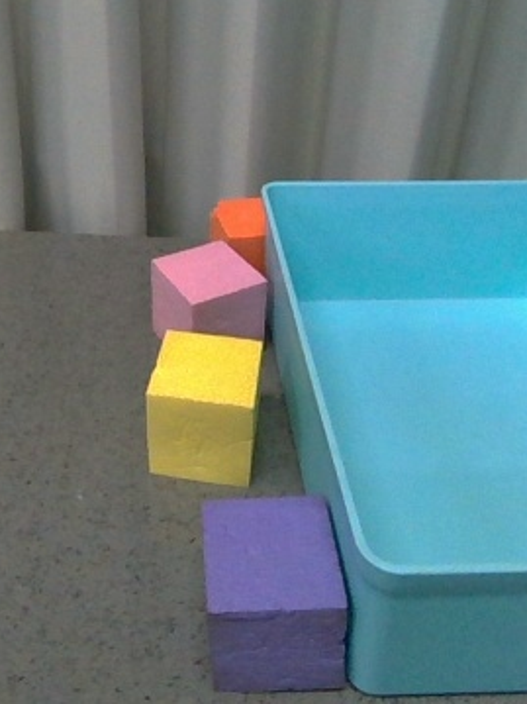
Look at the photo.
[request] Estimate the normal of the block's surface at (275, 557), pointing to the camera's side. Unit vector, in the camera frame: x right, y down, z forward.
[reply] [0.07, -0.77, -0.64]
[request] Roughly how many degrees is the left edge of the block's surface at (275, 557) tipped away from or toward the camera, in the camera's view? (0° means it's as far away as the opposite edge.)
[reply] Toward the camera by 6 degrees.
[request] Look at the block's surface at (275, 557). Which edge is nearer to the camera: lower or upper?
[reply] The lower edge.
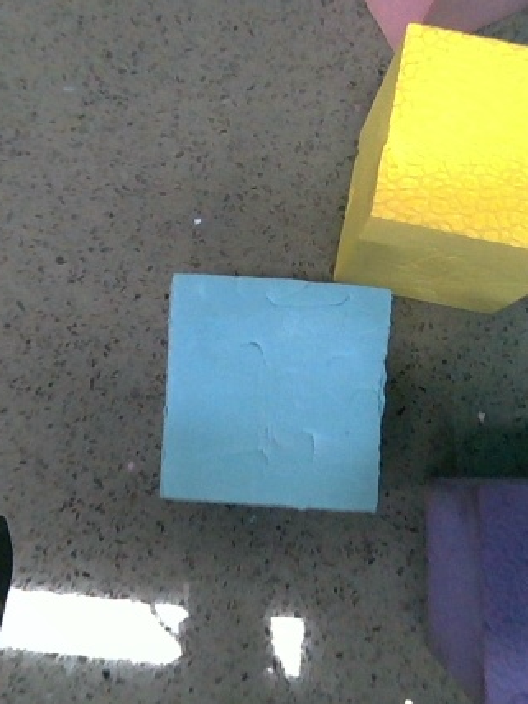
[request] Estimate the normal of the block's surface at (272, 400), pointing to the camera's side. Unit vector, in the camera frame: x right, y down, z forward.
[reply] [0.07, -0.11, -0.99]
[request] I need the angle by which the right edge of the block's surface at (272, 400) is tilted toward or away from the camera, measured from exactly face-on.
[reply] Away from the camera by 5 degrees.
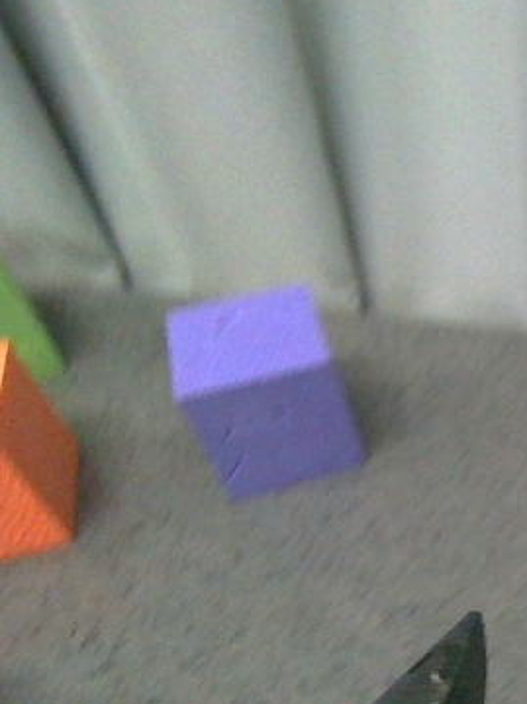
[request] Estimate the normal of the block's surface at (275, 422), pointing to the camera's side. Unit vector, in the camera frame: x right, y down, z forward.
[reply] [0.12, 0.57, -0.81]
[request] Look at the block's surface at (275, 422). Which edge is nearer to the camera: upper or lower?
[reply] The upper edge.
